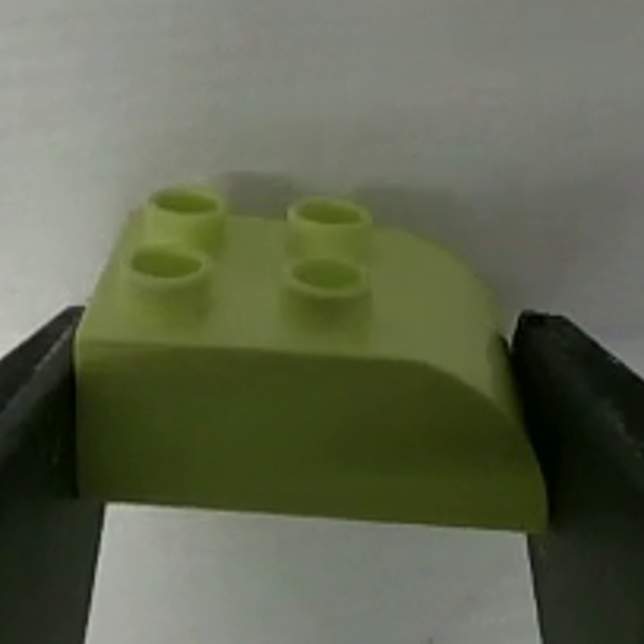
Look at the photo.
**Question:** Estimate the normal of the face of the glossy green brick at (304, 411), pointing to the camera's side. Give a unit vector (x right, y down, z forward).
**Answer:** [-0.02, 0.44, -0.90]

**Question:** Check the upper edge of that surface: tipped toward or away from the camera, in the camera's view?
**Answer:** toward

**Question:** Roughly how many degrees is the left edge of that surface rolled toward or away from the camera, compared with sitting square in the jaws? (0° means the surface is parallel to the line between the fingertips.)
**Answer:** 1 degree away

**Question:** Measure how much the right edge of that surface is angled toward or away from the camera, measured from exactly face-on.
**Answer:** 2 degrees toward

